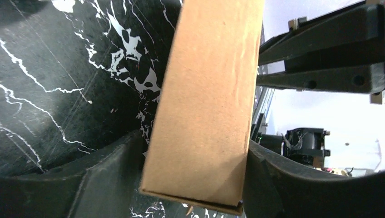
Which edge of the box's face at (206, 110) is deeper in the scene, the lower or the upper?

The upper edge

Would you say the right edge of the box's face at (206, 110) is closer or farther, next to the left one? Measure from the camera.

Farther

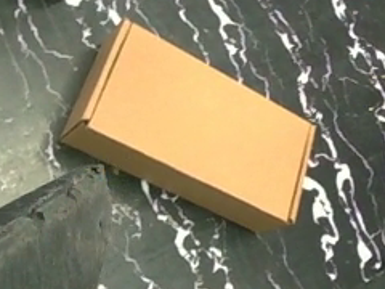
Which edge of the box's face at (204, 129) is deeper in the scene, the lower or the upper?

The upper edge

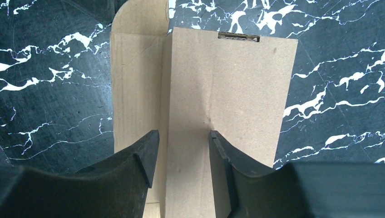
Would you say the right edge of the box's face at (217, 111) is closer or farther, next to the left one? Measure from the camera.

Farther

